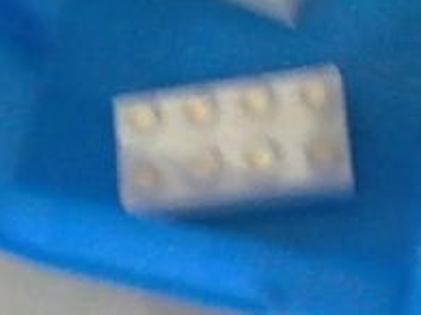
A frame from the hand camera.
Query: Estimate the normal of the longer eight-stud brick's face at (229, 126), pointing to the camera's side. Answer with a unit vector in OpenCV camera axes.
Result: [-0.20, -0.29, -0.94]
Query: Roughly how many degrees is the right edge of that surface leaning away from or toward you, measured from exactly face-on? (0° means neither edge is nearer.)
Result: 11° toward
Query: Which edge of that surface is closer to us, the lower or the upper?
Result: lower
